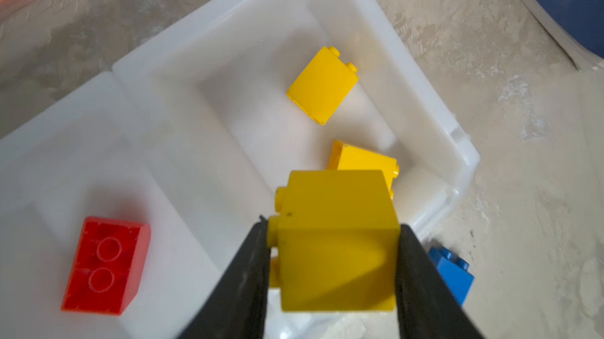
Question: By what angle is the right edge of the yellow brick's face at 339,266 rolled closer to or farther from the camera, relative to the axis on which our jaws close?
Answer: Closer to the camera by 3 degrees.

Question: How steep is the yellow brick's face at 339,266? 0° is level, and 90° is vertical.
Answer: 16 degrees.

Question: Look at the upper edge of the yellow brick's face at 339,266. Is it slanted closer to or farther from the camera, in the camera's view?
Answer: Closer to the camera.

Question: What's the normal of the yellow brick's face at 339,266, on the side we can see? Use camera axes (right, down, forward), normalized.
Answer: [-0.15, 0.38, -0.91]

